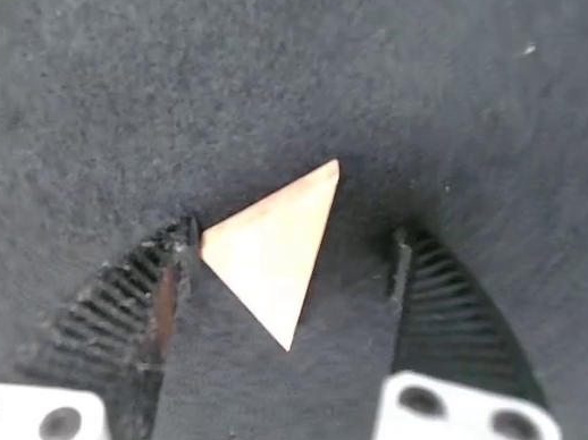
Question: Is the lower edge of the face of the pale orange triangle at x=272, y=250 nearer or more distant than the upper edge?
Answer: more distant

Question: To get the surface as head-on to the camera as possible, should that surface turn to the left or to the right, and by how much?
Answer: turn it 5° left

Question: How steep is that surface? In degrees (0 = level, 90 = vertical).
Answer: 2°

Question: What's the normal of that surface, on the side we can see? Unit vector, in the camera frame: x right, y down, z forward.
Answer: x=0.12, y=0.49, z=-0.86

